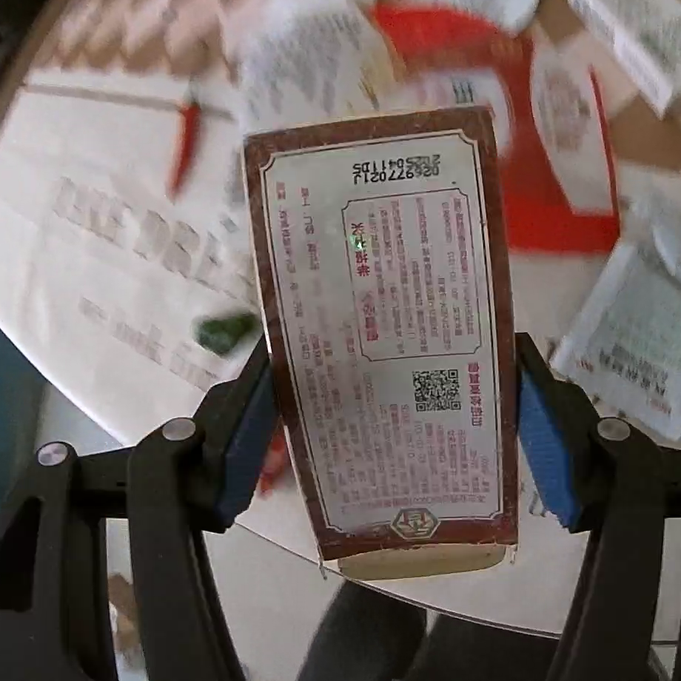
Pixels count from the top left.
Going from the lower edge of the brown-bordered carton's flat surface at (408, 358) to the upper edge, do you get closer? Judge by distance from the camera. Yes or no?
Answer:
yes
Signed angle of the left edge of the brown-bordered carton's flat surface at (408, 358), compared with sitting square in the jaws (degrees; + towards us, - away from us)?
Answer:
-1
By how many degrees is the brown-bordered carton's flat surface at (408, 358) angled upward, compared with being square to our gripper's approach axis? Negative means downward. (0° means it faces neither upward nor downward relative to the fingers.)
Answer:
13
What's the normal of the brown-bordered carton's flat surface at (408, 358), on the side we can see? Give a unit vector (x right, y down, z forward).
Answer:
(-0.12, 0.30, -0.95)
